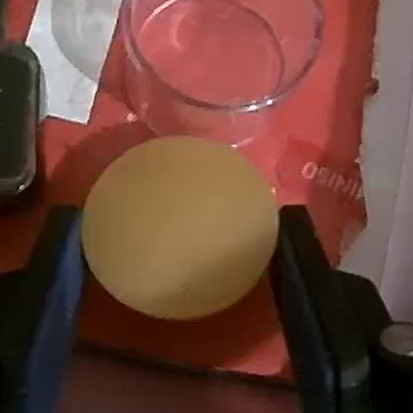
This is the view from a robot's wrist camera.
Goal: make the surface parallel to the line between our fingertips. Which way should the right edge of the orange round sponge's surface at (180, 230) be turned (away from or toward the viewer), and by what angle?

turn it away from the viewer by 2°

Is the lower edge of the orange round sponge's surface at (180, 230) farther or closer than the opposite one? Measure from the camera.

closer

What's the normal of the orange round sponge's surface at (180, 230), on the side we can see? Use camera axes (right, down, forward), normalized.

x=0.02, y=-0.24, z=-0.97

